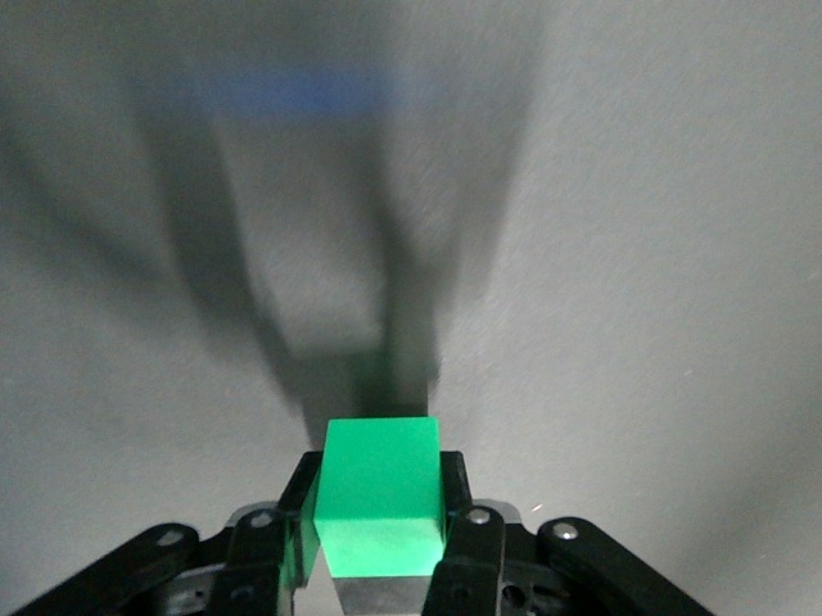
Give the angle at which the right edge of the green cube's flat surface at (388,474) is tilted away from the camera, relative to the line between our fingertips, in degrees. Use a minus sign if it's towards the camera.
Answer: 1
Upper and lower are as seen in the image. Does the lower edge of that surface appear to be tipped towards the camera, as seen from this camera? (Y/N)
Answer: Y
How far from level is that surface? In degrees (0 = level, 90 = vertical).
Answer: 87°
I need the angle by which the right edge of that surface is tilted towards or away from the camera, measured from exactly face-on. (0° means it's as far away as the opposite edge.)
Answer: towards the camera by 2°
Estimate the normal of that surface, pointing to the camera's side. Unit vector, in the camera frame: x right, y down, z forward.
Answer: [0.00, -0.77, -0.64]
